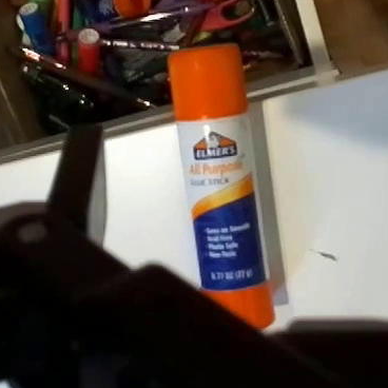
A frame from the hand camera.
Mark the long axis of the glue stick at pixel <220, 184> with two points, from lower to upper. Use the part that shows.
<240, 330> and <202, 46>
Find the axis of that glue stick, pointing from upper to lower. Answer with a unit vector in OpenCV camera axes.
[0.13, 0.98, 0.15]
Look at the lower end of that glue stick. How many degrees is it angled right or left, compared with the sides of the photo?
8° right
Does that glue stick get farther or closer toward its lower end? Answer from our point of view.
Farther
